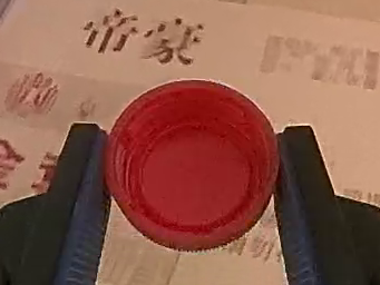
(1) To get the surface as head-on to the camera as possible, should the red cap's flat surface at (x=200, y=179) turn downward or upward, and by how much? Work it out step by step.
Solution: Normal (right, down, forward): x=-0.18, y=-0.19, z=-0.97
Result: Turn it down by 8 deg.
